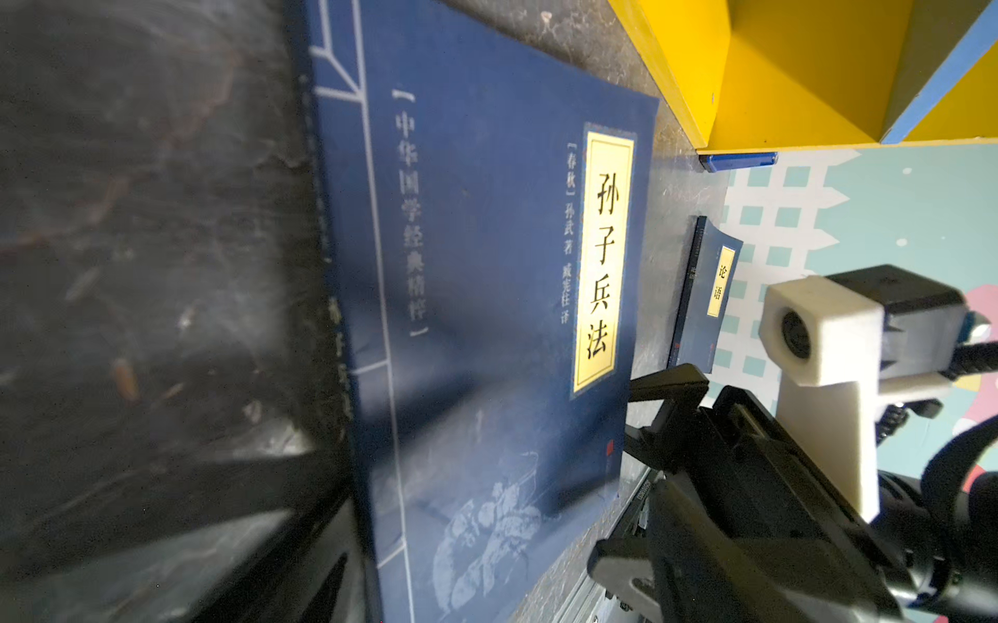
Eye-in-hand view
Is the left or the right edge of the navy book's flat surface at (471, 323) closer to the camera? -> The left edge
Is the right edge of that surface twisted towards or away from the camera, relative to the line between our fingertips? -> Away from the camera
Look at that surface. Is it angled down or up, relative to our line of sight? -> Down
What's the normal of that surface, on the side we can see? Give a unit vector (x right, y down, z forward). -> [0.69, 0.20, -0.70]
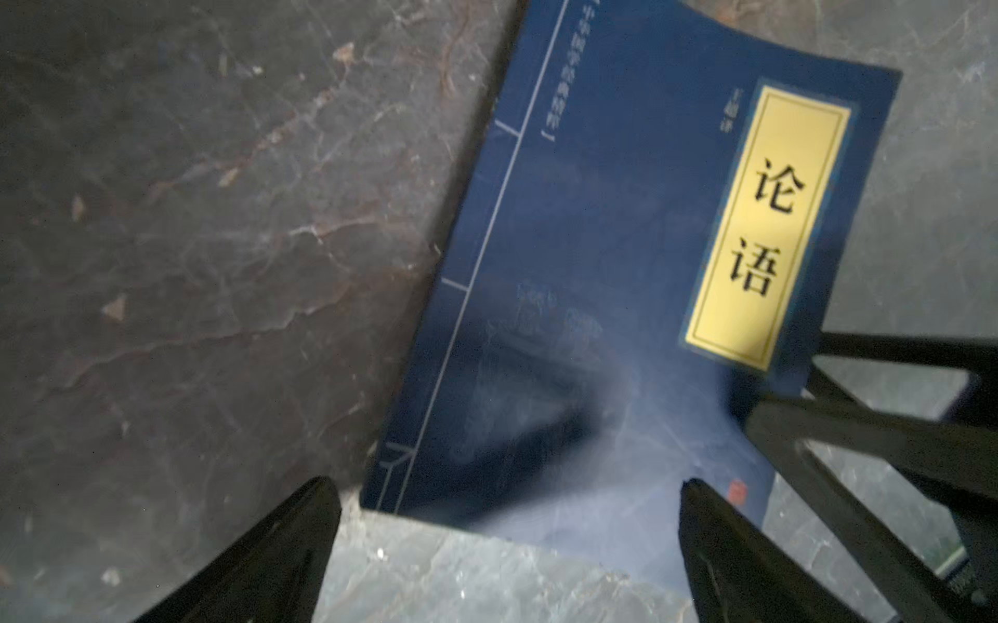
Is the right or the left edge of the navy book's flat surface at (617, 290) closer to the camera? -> The left edge
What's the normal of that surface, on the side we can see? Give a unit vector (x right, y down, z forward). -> [0.08, 0.02, -1.00]
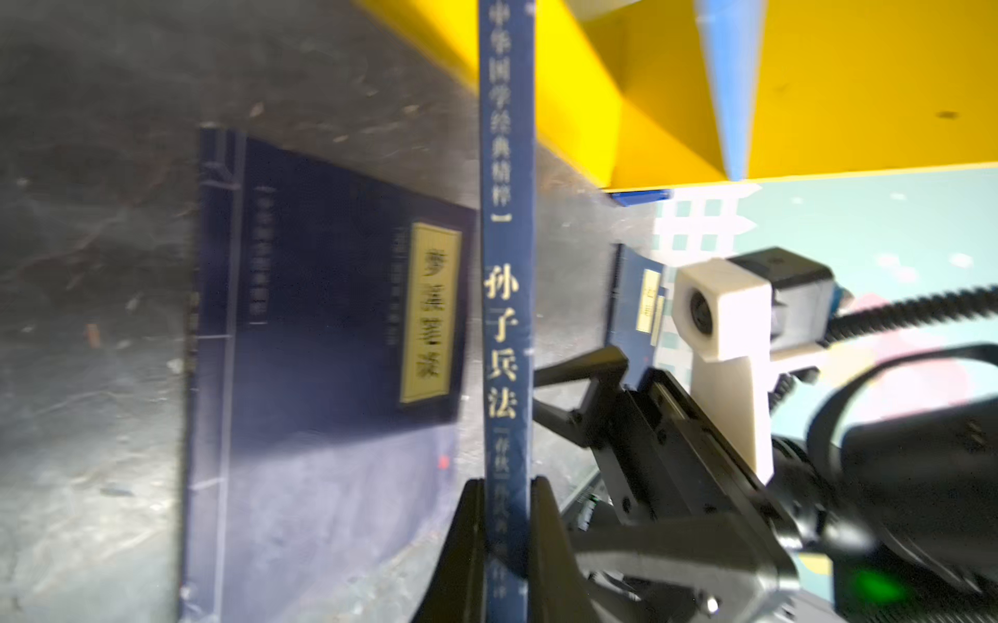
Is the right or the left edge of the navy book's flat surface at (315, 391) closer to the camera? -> The left edge
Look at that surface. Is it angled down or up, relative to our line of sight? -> Down
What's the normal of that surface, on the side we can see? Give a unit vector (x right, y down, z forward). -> [0.79, 0.11, -0.60]
